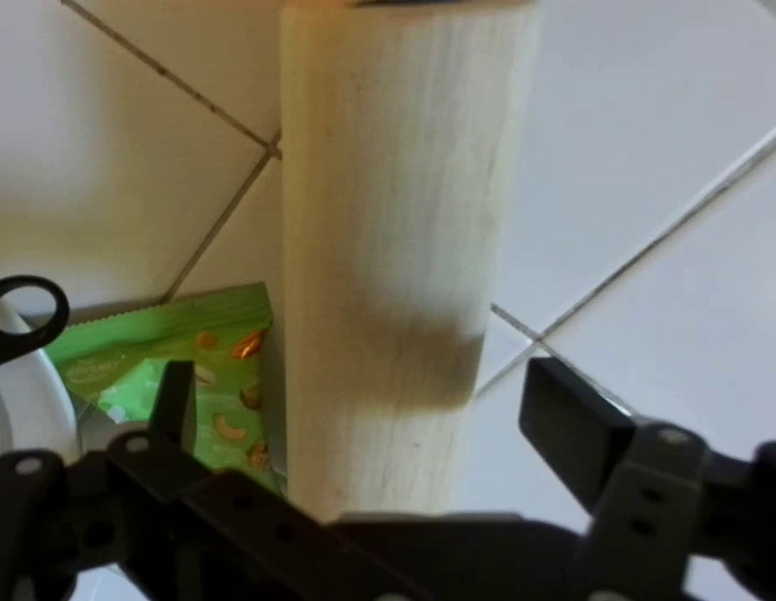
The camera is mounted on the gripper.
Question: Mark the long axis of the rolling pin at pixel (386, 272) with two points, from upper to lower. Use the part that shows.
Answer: (415, 0) and (360, 526)

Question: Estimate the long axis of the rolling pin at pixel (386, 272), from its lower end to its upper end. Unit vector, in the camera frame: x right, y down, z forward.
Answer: [0.09, -0.89, -0.45]

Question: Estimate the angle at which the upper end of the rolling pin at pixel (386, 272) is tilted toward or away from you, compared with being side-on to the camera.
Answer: 29° toward

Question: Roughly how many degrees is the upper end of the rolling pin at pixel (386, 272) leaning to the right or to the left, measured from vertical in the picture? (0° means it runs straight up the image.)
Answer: 6° right

